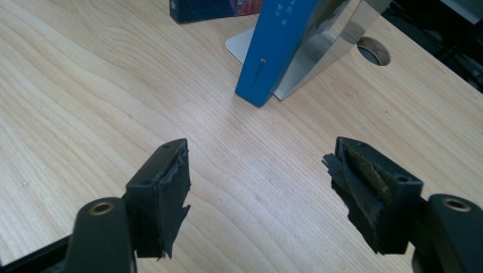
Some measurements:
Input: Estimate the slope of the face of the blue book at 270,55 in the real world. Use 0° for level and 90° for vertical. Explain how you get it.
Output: Normal (right, down, forward): [-0.41, 0.74, -0.52]
Up: [0.26, -0.45, -0.86]
Result: 89°.
